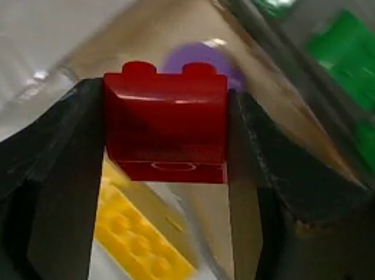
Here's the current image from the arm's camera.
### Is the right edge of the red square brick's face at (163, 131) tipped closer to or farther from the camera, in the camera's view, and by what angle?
7 degrees closer

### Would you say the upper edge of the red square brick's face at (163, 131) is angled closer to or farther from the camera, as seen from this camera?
closer

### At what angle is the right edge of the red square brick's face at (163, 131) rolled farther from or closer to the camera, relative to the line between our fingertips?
3 degrees closer

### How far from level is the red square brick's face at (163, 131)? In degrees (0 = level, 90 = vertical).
28 degrees

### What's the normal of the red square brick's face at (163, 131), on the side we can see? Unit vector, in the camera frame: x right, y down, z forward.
[-0.06, 0.63, -0.78]

